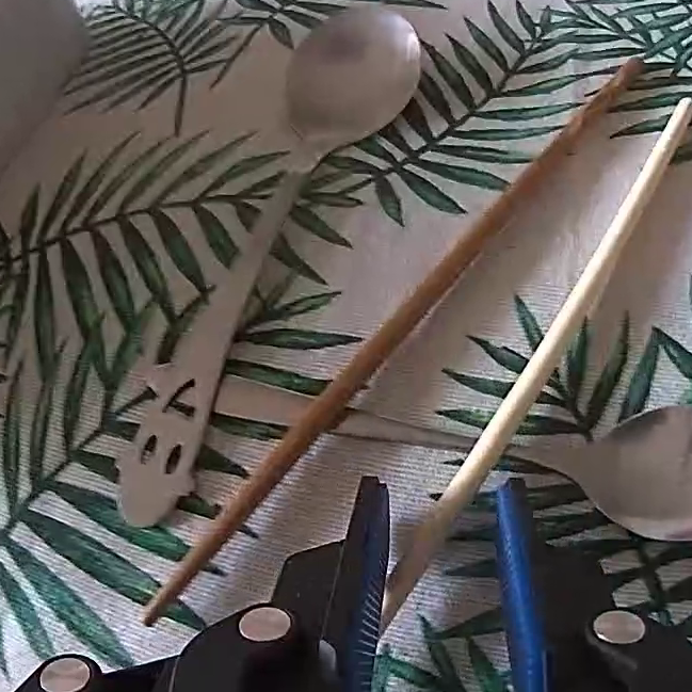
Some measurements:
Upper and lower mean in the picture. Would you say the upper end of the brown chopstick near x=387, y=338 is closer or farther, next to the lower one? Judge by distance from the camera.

Farther.

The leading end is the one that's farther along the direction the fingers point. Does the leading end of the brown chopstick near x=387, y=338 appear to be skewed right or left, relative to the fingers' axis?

Right.

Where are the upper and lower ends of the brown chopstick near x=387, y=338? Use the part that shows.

x=640, y=59 and x=144, y=622

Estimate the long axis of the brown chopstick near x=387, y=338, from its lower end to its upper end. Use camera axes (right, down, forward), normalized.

(0.65, -0.72, 0.27)

